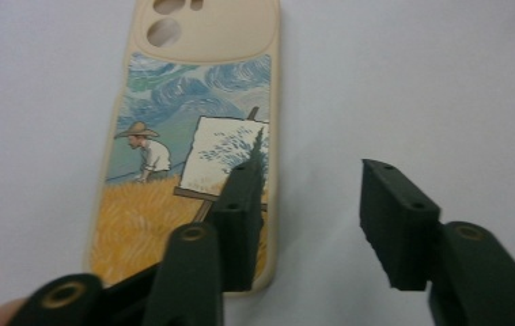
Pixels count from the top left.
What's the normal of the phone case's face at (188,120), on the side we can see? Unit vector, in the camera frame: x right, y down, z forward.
(-0.07, -0.36, -0.93)
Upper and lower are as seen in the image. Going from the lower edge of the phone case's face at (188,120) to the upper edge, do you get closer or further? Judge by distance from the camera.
Further.
